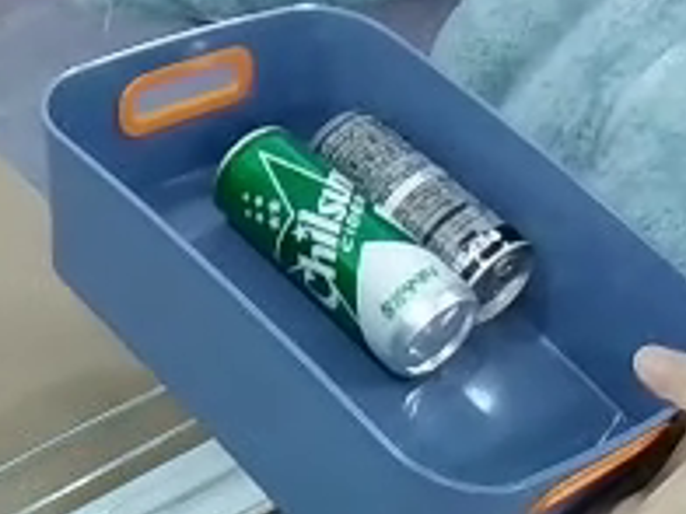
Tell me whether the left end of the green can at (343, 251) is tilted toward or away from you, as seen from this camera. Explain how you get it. Ends: left (230, 151); right (453, 354)
Axis, right to left (right, down, forward): [-0.65, -0.60, 0.47]
Result: Away.
